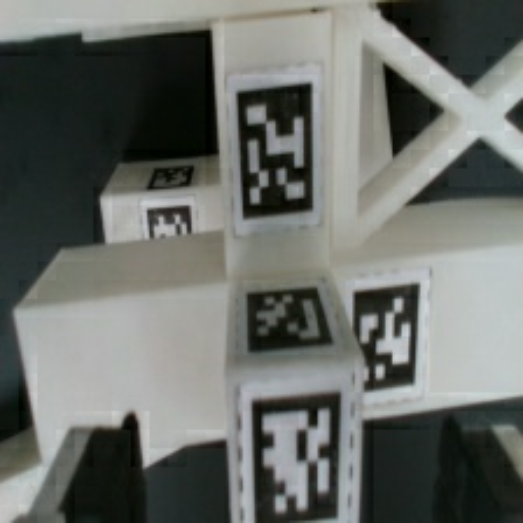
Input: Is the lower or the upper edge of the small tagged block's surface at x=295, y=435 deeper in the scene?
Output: the lower edge
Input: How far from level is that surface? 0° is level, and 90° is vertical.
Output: 2°
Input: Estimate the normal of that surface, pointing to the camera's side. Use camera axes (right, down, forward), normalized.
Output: x=0.01, y=0.32, z=-0.95
